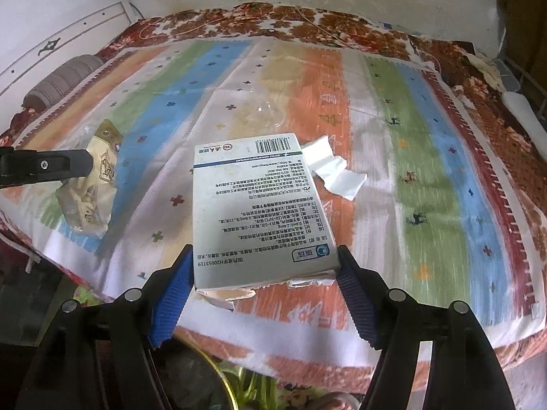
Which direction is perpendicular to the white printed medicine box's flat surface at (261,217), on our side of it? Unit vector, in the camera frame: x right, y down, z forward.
x=0.02, y=-0.56, z=-0.83
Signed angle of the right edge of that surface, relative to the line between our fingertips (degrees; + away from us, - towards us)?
0
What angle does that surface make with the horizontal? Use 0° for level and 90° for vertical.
1 degree
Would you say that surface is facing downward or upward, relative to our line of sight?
upward
